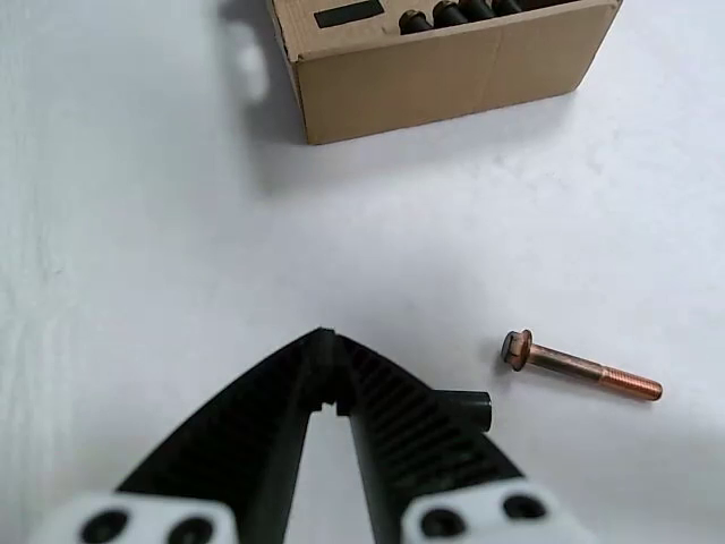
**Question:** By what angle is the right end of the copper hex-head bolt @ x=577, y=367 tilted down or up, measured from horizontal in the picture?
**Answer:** Down by 17 deg

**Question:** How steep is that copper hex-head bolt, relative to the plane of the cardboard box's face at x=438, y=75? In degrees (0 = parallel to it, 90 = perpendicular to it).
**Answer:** 29 deg

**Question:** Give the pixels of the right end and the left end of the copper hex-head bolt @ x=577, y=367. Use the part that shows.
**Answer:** x=662, y=393 and x=502, y=345

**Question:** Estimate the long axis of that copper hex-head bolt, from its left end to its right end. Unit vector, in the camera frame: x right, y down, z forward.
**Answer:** [0.96, 0.29, -0.03]

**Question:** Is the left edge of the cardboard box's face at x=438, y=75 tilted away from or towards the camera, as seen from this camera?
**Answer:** Towards the camera

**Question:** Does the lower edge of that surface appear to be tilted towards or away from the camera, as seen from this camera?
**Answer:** Away from the camera

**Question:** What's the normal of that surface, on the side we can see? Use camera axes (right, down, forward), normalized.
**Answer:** [0.24, 0.87, -0.44]

